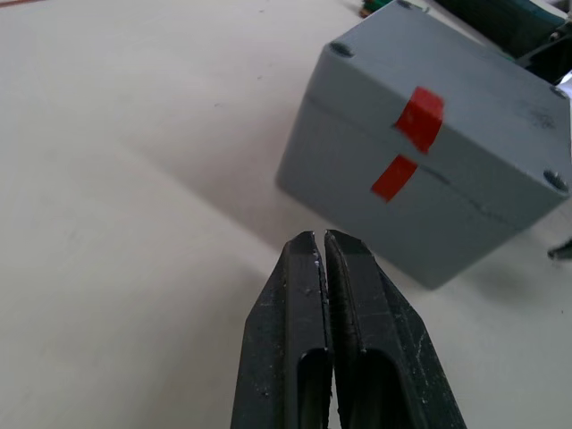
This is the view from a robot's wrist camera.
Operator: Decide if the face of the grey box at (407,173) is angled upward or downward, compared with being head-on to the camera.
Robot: down
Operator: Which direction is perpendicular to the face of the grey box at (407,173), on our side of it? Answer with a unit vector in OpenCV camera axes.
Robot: x=-0.45, y=0.59, z=-0.67
